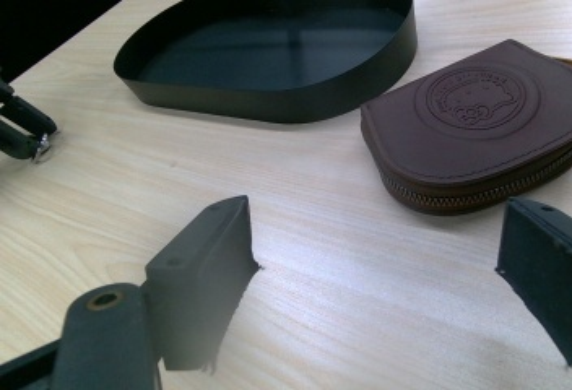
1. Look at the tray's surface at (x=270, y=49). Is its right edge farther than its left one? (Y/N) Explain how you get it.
Normal (right, down, forward): x=-0.40, y=-0.57, z=-0.72
Result: N
